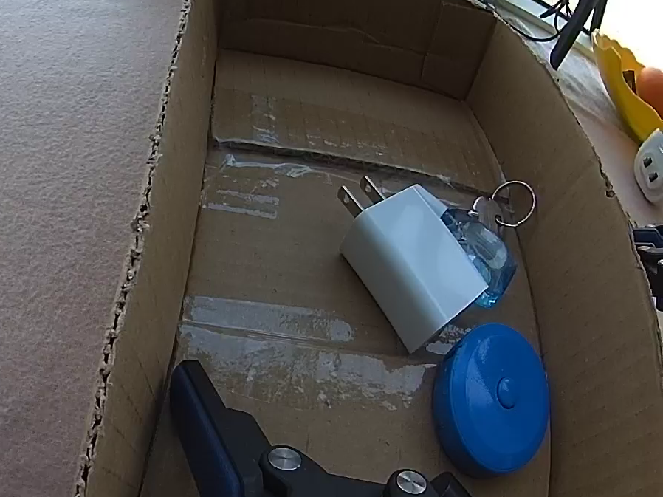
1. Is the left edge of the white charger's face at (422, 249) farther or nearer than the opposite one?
Nearer
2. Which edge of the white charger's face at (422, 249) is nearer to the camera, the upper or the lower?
Lower
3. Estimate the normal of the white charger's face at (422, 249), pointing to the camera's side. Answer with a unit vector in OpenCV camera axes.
(0.34, -0.56, -0.76)
